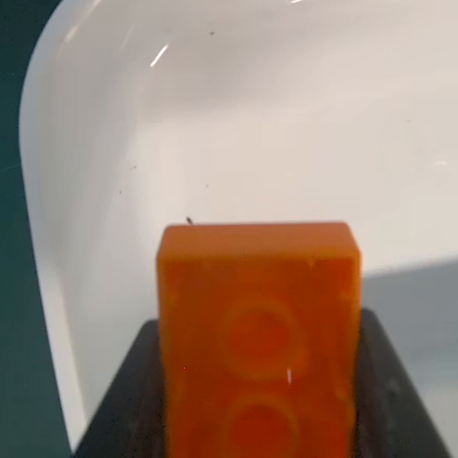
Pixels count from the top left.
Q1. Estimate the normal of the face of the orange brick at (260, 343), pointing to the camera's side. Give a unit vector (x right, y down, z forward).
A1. x=-0.06, y=0.42, z=-0.91

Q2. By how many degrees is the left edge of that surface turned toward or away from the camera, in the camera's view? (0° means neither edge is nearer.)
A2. 0 degrees

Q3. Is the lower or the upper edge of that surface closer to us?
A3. upper

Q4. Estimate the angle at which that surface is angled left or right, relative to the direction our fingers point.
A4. left by 2 degrees

